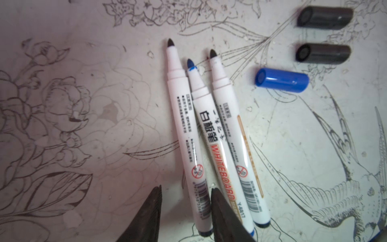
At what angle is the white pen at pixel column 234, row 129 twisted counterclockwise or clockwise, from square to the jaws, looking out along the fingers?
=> CCW by 21 degrees
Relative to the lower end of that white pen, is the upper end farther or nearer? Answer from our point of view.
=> nearer
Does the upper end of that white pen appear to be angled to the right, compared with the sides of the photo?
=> no
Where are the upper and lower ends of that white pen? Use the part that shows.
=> column 210, row 50 and column 264, row 227
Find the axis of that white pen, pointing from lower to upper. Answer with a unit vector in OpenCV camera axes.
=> x=-0.33, y=-0.94, z=-0.12
